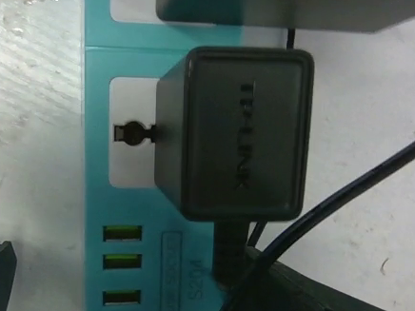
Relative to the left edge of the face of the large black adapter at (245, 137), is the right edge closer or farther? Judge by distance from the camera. Farther
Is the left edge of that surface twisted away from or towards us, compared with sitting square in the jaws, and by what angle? 3 degrees towards
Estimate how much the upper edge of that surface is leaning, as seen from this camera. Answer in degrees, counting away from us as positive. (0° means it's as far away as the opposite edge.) -2
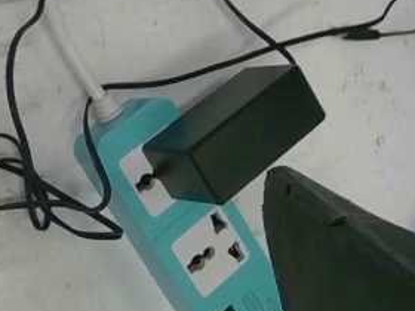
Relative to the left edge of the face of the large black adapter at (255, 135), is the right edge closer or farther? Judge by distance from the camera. Farther
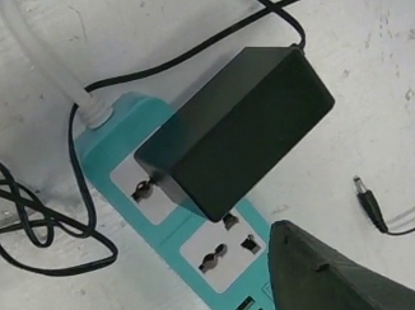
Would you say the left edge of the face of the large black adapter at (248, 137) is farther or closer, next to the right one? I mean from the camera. Closer
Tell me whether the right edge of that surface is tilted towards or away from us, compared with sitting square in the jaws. Away
